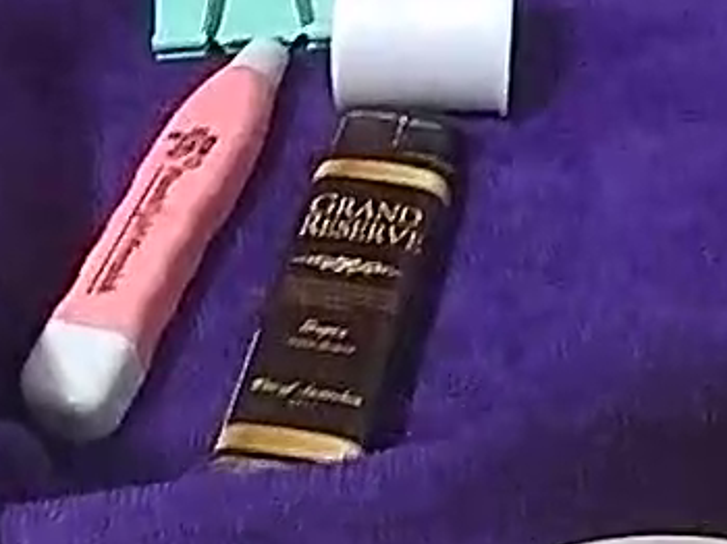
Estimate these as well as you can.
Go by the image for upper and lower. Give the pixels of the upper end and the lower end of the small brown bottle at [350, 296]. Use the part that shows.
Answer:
[417, 111] and [290, 483]
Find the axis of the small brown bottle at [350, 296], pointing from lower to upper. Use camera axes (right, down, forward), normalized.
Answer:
(0.24, -0.72, 0.65)
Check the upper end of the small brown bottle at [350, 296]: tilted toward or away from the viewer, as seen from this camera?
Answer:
Away from the viewer
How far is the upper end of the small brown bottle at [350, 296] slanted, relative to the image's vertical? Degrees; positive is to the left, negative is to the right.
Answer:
-19
